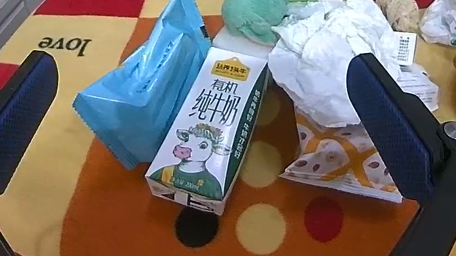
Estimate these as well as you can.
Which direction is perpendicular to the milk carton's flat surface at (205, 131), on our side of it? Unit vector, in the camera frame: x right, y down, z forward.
[0.02, -0.53, -0.85]
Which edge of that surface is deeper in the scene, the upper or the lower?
The upper edge.
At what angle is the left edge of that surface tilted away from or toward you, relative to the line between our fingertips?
3° away from me.
